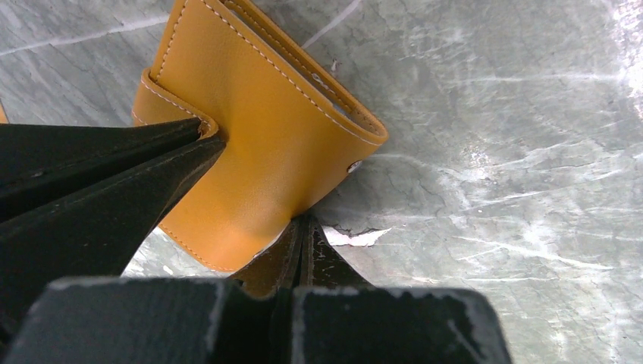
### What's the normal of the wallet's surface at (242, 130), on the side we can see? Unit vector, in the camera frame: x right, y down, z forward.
(-0.28, 0.49, -0.83)

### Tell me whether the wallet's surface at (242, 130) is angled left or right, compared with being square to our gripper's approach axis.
left

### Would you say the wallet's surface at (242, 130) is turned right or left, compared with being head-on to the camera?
left

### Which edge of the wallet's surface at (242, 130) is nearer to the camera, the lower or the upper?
the upper edge

